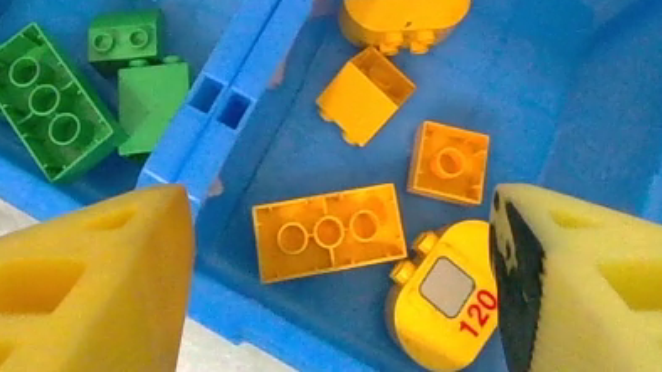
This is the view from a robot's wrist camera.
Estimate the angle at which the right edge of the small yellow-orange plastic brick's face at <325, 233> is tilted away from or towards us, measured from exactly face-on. 2° away
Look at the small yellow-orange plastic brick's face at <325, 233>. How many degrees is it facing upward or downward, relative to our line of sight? 5° up
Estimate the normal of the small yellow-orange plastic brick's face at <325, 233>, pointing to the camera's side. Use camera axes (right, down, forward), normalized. (0.04, -0.15, -0.99)
